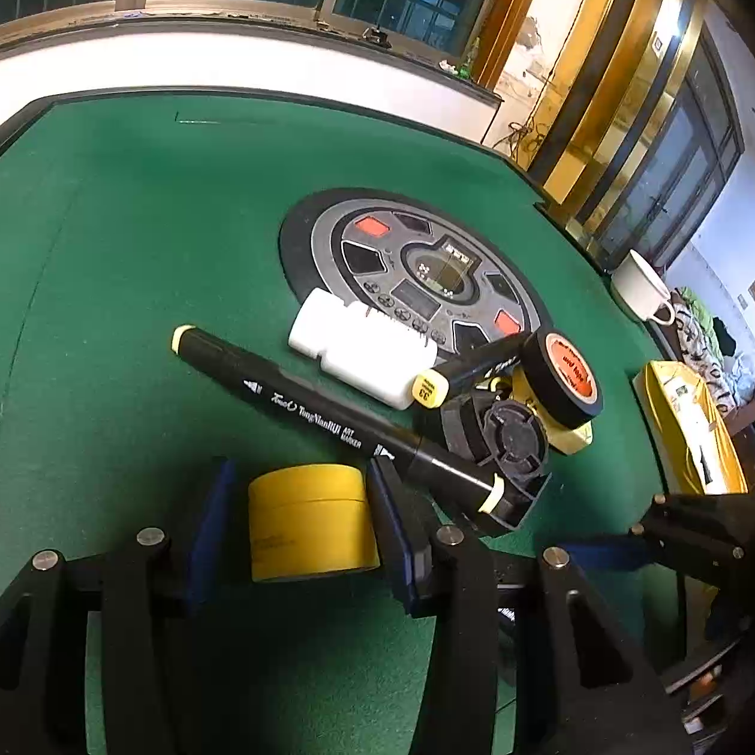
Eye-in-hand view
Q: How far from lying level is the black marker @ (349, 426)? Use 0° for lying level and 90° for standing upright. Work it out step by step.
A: Ends: left (173, 334); right (525, 512)
Axis, right to left (right, down, forward): x=-0.90, y=-0.42, z=0.11
Up: x=0.38, y=-0.54, z=-0.75
Result: 11 degrees
